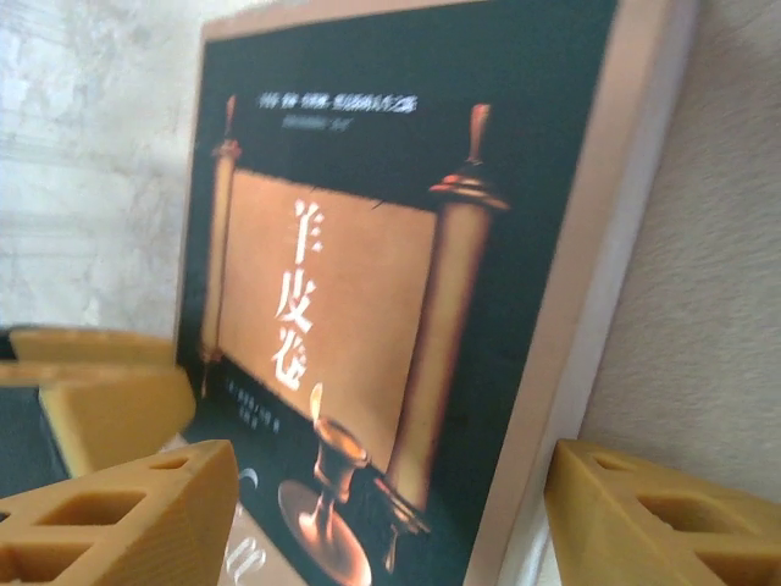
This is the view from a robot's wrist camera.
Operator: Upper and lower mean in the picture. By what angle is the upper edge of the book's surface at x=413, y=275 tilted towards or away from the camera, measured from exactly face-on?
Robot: towards by 1 deg
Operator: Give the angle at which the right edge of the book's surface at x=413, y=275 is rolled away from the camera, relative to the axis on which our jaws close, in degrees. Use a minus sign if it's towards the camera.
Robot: -42
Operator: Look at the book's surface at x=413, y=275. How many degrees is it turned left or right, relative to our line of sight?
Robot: left by 40 deg
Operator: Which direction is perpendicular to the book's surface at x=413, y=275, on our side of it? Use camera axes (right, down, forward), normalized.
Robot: x=-0.68, y=0.04, z=-0.73
